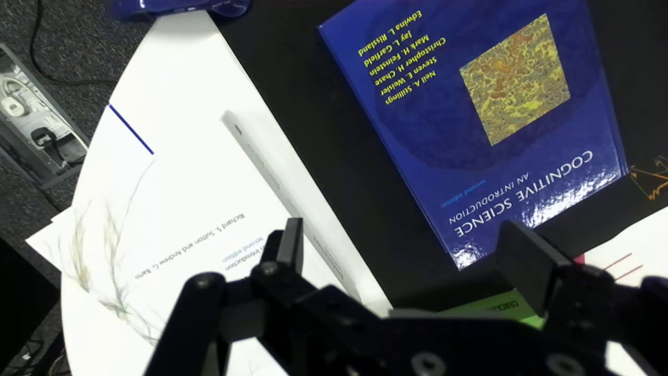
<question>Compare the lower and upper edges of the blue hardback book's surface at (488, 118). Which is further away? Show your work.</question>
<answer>Normal (right, down, forward): x=0.15, y=0.39, z=-0.91
Result: the lower edge</answer>
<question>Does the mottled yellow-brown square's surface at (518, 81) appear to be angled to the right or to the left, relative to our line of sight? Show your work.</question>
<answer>Normal (right, down, forward): x=0.16, y=0.39, z=-0.91
Result: to the right</answer>
